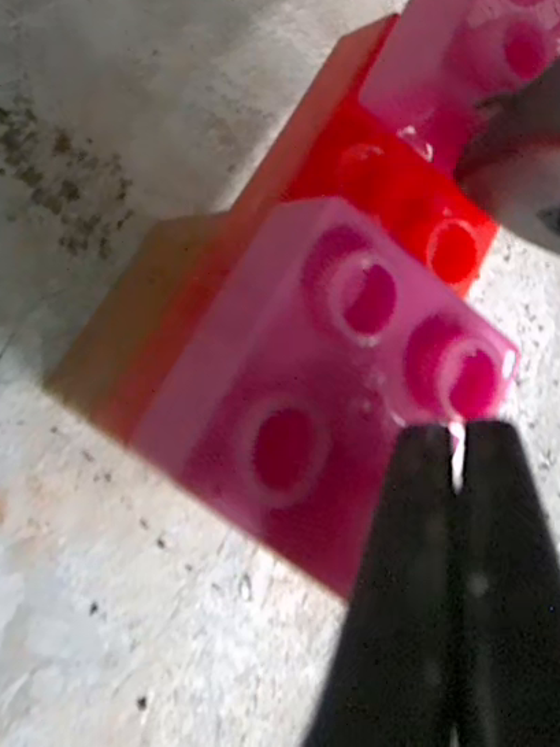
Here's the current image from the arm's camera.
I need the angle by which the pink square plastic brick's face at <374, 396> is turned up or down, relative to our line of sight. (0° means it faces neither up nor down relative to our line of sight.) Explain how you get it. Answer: Normal (right, down, forward): x=0.15, y=0.17, z=-0.98
Result: 11° down
